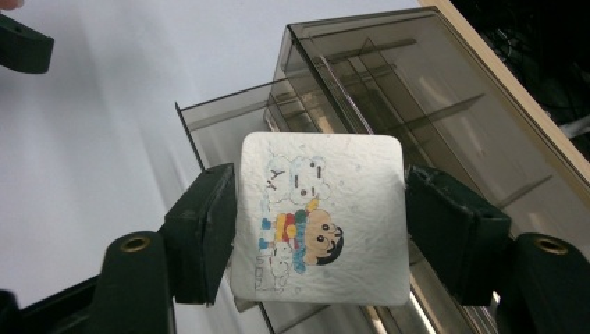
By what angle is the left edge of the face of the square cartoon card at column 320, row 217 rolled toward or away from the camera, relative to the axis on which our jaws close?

3° away from the camera

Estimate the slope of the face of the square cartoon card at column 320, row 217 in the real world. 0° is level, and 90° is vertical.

18°

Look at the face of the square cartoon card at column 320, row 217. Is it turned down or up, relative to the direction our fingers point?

up

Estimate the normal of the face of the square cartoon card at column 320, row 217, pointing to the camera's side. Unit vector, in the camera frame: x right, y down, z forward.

[-0.04, -0.28, -0.96]

